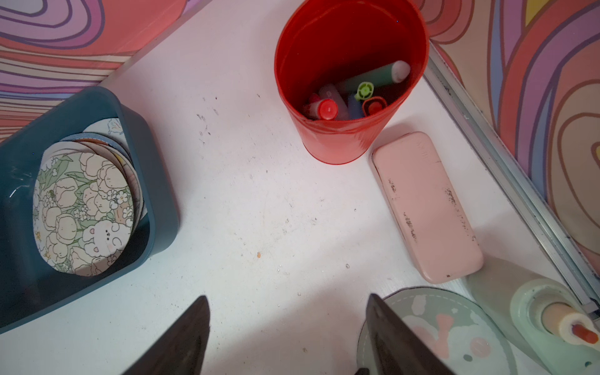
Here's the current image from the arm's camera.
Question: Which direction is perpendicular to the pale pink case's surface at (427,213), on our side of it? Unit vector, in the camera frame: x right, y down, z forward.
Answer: (-0.08, -0.09, -0.99)

